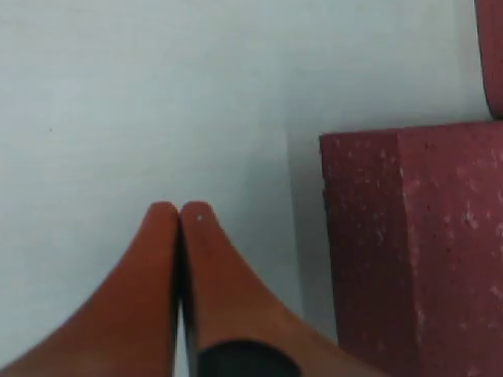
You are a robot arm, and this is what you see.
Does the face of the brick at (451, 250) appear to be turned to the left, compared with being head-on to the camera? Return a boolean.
False
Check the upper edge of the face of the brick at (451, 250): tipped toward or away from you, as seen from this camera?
Toward me.
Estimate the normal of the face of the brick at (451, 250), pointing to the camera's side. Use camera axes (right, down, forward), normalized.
x=0.52, y=0.07, z=-0.85
